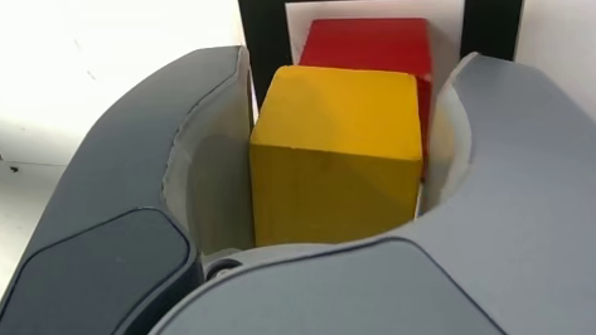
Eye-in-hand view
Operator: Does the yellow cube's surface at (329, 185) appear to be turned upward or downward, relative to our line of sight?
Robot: Down
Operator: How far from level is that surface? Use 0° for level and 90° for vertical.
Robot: 14°
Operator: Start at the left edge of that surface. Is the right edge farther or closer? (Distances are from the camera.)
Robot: Closer
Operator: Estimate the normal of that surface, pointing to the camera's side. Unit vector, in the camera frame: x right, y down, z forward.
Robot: x=-0.19, y=0.49, z=-0.85
